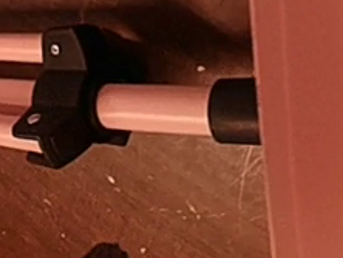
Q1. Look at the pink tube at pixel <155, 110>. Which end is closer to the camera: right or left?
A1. right

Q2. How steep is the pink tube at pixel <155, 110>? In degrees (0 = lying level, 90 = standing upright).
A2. 1 degree

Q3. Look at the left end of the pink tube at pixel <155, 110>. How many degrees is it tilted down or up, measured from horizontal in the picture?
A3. up by 6 degrees

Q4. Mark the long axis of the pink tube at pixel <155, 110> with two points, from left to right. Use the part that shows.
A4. <98, 103> and <211, 115>

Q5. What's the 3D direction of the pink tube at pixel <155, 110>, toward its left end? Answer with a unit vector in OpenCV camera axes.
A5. (-0.87, -0.09, 0.48)

